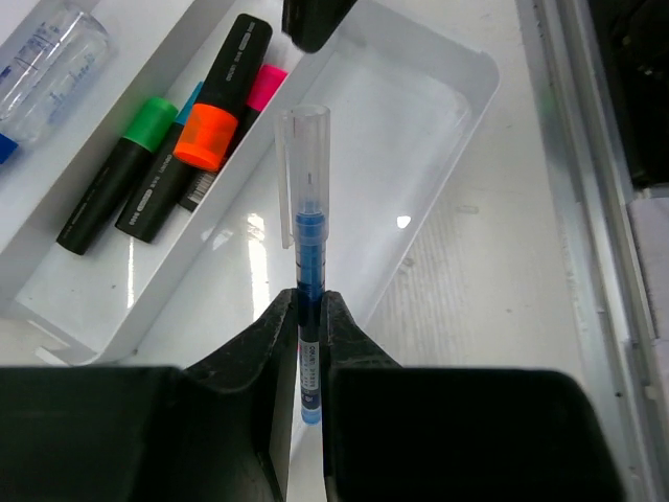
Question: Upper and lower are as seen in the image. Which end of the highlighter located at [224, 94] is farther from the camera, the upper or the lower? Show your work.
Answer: Ends: upper [259, 18]; lower [191, 165]
Axis, lower to upper (right, down, forward): x=0.30, y=-0.91, z=0.29
Result: Upper

